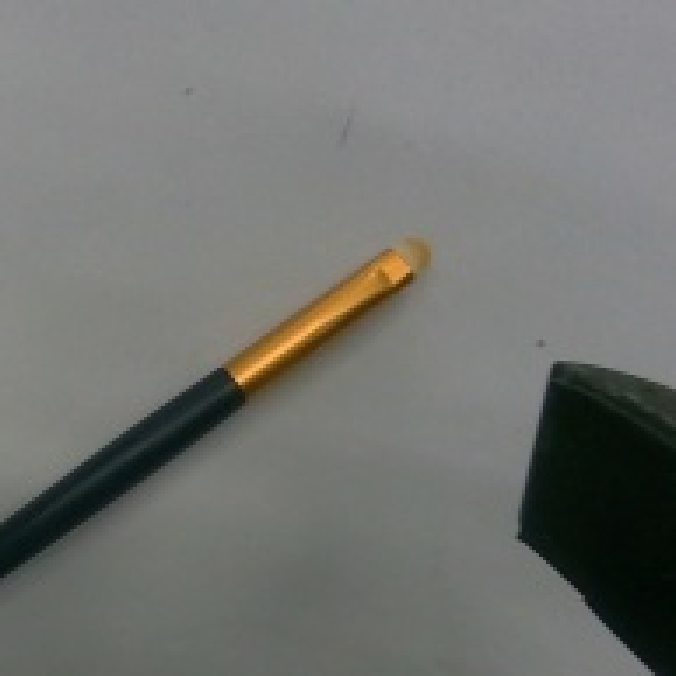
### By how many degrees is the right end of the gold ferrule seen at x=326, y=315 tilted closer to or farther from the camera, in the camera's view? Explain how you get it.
Ends: right x=424, y=245; left x=234, y=381
Axis, left to right (right, down, forward): [0.76, -0.55, 0.35]
Result: farther by 21 degrees

